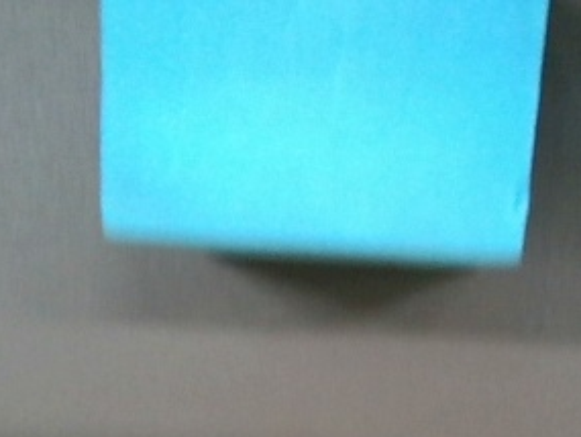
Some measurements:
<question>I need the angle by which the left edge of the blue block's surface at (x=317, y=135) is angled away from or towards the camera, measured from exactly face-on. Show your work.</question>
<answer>Normal (right, down, forward): (-0.12, -0.06, -0.99)
Result: away from the camera by 5 degrees</answer>
